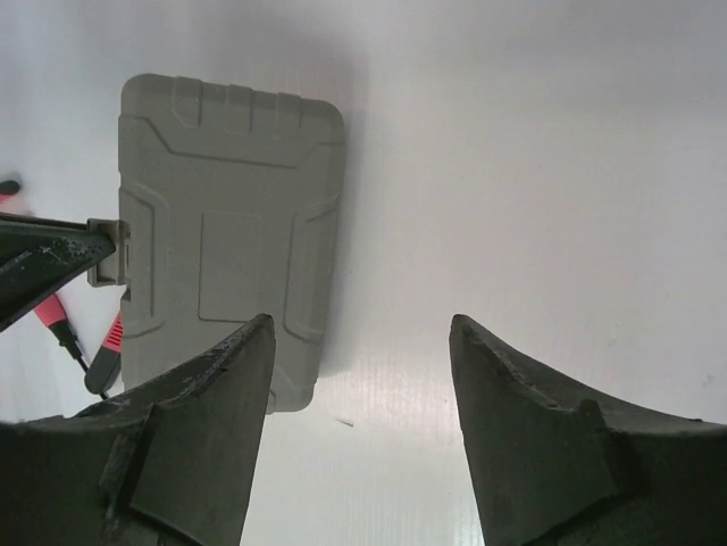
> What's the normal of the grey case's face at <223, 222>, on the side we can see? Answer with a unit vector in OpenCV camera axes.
(0.28, 0.23, -0.93)
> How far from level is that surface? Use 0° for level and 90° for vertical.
42°.
